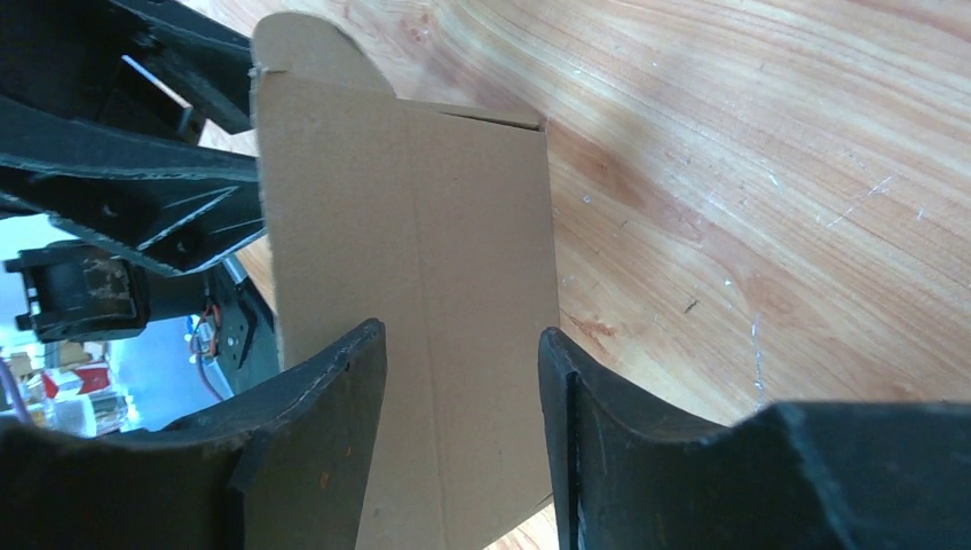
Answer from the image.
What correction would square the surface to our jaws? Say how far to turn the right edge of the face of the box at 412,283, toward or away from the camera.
Turn it toward the camera by 50 degrees

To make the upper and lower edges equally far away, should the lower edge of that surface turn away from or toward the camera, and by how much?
0 degrees

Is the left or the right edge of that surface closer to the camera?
Left

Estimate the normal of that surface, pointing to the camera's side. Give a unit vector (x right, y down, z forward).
(0.76, -0.01, -0.65)

